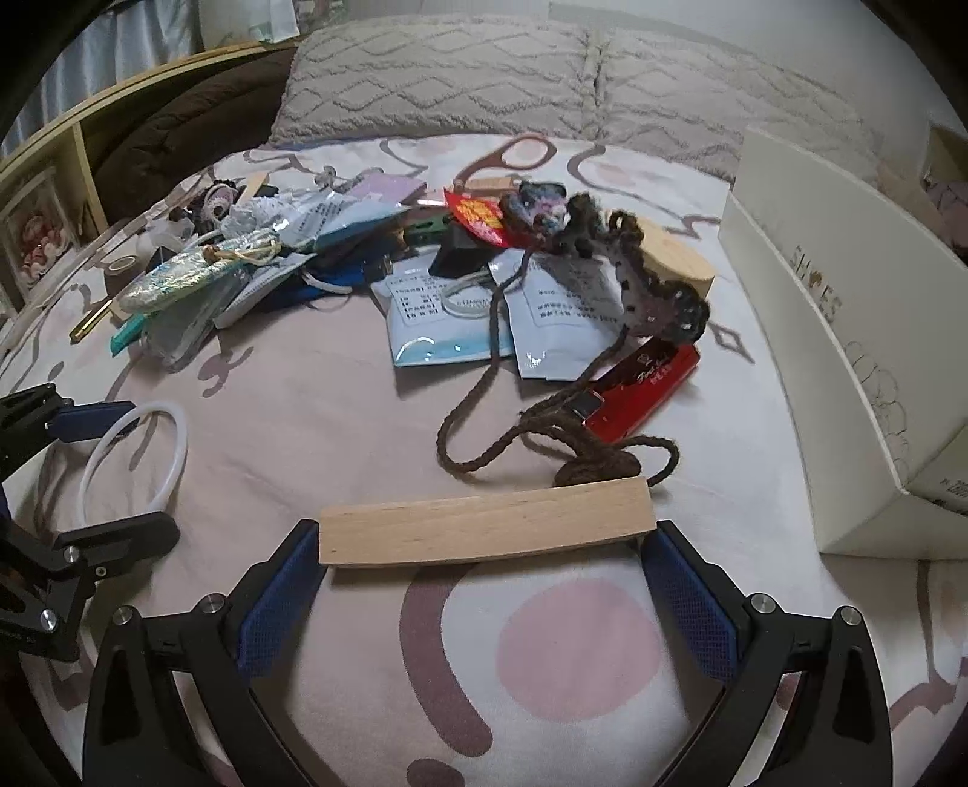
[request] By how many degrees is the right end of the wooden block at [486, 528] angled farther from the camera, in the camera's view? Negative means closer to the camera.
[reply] 2
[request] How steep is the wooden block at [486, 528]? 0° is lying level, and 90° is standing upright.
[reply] 2 degrees
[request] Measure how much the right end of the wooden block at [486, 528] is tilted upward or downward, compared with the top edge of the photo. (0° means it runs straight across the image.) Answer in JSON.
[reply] {"direction": "up", "degrees": 6}
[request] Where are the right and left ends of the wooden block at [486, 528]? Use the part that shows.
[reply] [652, 502] and [318, 539]
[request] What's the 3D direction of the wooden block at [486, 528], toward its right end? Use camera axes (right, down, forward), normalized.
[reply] x=0.99, y=-0.09, z=0.06
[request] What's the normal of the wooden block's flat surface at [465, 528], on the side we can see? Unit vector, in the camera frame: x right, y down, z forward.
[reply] x=0.00, y=-0.59, z=-0.81
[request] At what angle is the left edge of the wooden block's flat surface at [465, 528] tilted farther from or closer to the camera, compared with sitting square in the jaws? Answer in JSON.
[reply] {"direction": "none", "degrees": 0}
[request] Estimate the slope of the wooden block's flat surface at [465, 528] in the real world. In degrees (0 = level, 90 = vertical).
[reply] 7 degrees
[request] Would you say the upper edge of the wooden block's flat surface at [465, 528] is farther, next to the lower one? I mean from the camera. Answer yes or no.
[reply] yes
